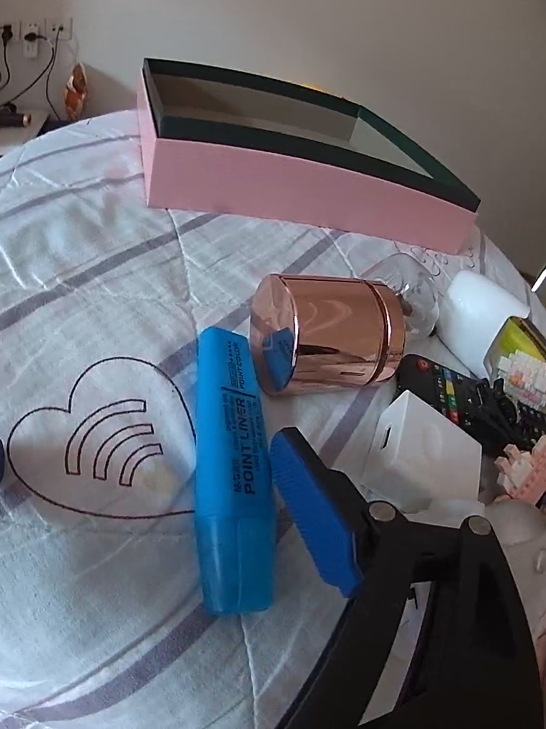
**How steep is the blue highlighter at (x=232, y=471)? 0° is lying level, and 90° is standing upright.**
2 degrees

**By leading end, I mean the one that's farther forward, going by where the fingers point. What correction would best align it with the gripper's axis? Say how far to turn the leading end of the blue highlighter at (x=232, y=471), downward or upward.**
turn it down by 32 degrees

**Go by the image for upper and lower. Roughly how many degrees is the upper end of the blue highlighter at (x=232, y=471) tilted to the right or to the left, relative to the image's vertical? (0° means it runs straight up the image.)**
left by 3 degrees

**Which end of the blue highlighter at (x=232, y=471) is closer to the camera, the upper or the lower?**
lower

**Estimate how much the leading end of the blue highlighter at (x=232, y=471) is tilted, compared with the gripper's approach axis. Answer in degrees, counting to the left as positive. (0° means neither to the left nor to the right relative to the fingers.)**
-5

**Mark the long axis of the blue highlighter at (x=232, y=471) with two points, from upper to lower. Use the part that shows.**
(x=219, y=326) and (x=236, y=615)

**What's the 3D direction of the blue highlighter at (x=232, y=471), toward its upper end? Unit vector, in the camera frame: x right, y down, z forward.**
[-0.17, -0.79, 0.59]

